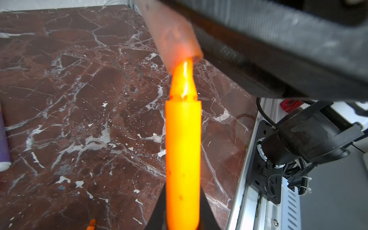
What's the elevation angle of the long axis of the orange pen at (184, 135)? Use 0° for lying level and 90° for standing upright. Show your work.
Ends: upper (183, 57); lower (184, 229)
Axis, lower to upper (right, down, forward): x=-0.01, y=-0.99, z=-0.11
Up: x=0.28, y=-0.59, z=-0.75
Result: 42°

